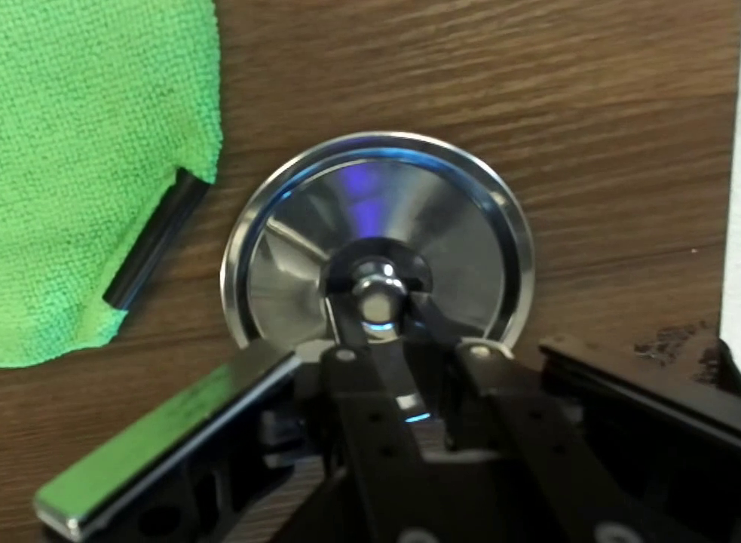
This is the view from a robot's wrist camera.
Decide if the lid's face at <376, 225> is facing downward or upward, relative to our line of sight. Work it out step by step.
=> Normal (right, down, forward): [0.08, 0.31, -0.95]
Result: down
